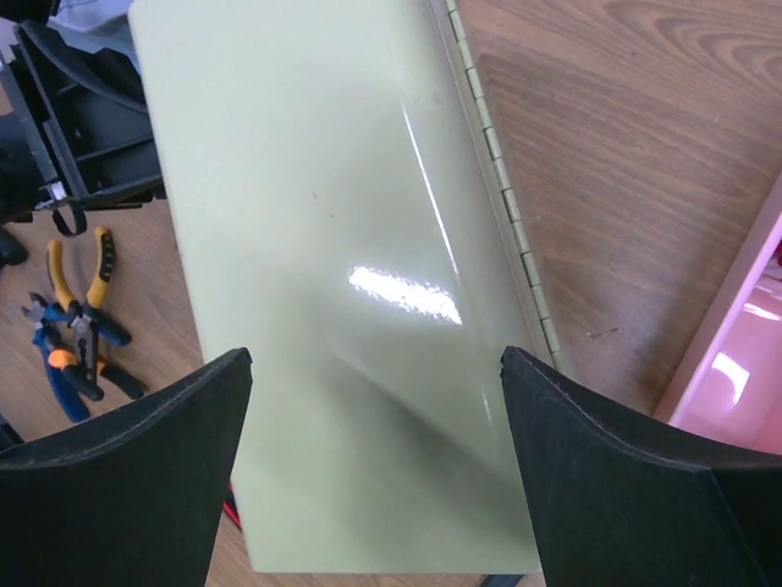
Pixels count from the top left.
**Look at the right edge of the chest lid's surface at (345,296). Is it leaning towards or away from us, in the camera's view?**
towards us

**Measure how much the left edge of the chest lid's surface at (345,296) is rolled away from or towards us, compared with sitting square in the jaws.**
27 degrees away from us

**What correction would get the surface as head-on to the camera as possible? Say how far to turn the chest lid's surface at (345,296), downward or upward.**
turn it 2 degrees upward

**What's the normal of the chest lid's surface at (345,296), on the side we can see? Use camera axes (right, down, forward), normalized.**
x=-0.47, y=0.03, z=-0.88

